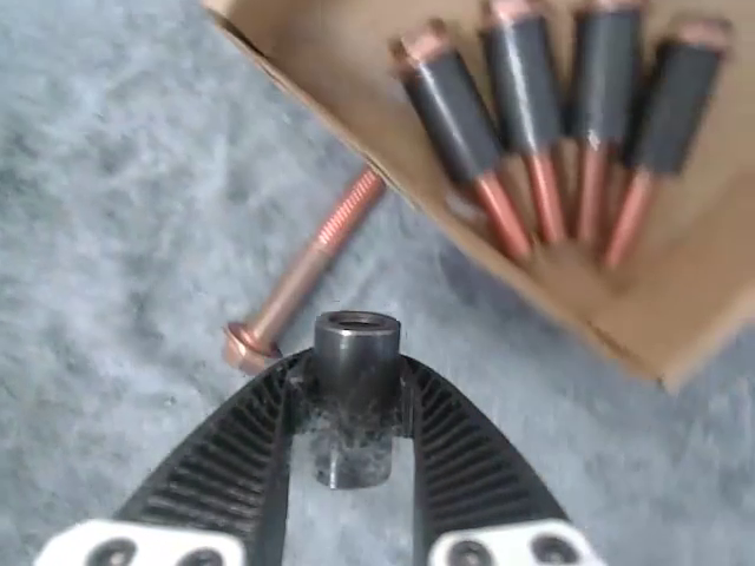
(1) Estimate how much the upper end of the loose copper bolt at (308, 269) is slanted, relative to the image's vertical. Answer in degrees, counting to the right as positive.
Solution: 37
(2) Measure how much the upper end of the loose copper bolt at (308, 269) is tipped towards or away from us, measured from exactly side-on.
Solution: towards by 15°
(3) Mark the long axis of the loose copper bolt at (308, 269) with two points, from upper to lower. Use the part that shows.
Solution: (378, 174) and (235, 367)
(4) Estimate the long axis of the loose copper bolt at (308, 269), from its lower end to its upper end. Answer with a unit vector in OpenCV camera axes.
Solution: (0.60, -0.78, -0.19)
